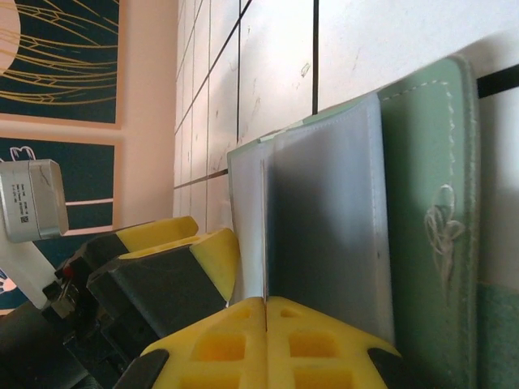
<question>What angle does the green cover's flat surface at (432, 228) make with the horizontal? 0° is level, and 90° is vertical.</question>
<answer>1°</answer>
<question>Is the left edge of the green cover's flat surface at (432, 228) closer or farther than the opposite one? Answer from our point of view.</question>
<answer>farther</answer>
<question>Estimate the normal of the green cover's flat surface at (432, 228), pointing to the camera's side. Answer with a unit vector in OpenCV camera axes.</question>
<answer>[-0.94, 0.00, -0.35]</answer>
